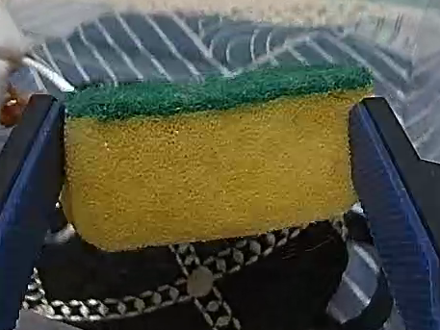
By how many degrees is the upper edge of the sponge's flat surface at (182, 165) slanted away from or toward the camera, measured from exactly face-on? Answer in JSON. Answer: {"direction": "toward", "degrees": 7}
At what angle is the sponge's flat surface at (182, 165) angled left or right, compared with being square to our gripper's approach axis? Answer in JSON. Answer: {"direction": "right", "degrees": 1}
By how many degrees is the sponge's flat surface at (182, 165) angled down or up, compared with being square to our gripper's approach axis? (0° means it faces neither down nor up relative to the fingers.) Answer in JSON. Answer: {"direction": "up", "degrees": 27}
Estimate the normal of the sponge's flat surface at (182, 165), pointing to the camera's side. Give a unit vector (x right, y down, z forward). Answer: x=0.04, y=0.12, z=-0.99
